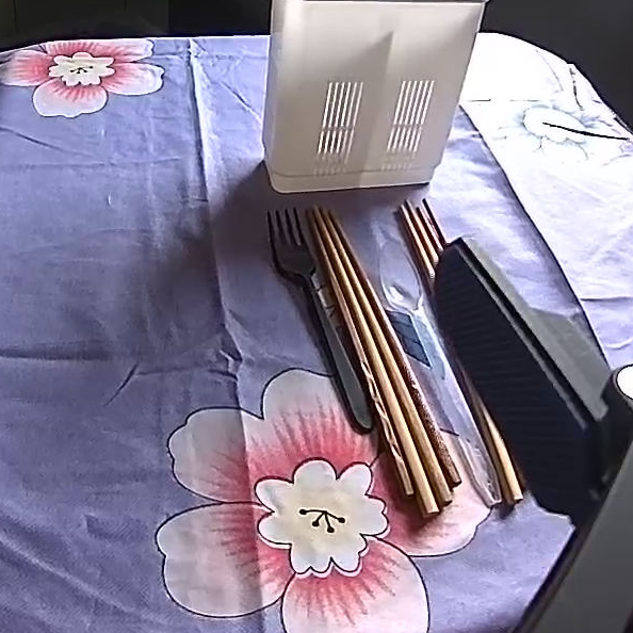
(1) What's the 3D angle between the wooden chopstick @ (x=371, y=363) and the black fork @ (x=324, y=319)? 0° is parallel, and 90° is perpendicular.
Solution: 4°
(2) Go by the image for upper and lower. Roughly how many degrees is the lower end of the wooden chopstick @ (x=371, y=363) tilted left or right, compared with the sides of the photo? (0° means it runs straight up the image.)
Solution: 20° right
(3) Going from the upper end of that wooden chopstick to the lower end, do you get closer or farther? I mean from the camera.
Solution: closer
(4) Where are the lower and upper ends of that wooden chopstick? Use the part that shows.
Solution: (x=426, y=518) and (x=311, y=207)
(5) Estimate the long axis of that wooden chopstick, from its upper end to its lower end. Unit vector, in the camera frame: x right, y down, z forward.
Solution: x=0.26, y=0.76, z=-0.59
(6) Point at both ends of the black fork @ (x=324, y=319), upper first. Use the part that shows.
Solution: (x=276, y=208) and (x=369, y=430)
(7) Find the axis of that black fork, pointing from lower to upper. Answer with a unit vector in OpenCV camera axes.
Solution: x=-0.32, y=-0.76, z=0.56
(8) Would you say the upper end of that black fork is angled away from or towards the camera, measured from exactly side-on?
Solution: away
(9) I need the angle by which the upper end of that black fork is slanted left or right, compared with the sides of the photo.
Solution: 23° left
